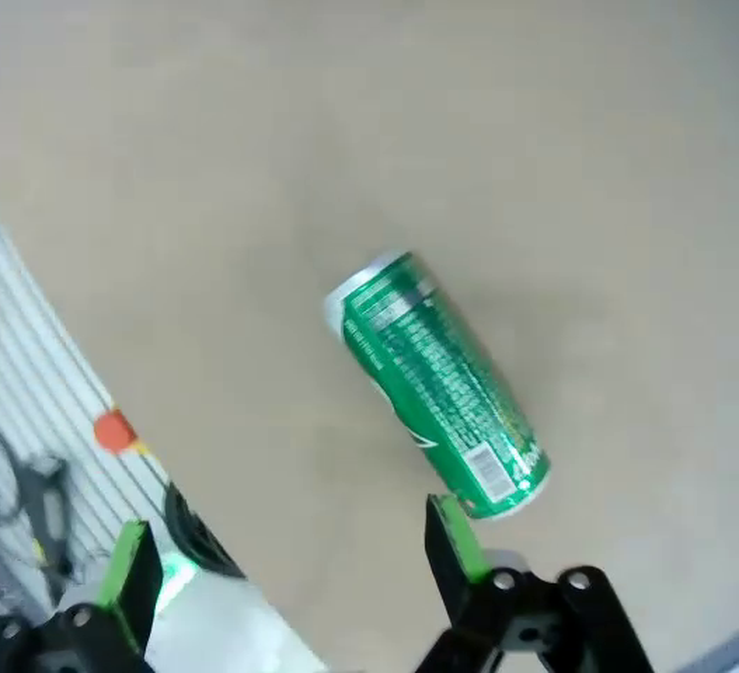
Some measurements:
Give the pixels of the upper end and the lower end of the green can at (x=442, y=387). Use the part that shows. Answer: (x=362, y=269) and (x=518, y=509)
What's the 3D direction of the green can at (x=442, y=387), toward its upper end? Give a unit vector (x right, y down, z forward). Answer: [-0.57, -0.82, -0.08]
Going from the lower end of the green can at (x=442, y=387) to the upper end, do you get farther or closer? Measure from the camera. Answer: closer
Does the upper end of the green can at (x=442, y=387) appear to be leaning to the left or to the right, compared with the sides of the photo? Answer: left
